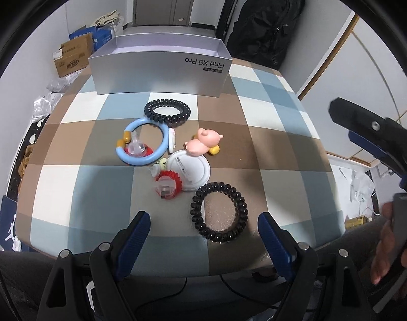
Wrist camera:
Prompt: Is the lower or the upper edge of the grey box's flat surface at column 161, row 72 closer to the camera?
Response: upper

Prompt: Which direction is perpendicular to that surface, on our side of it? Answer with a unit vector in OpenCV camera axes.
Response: x=0.05, y=0.87, z=-0.49

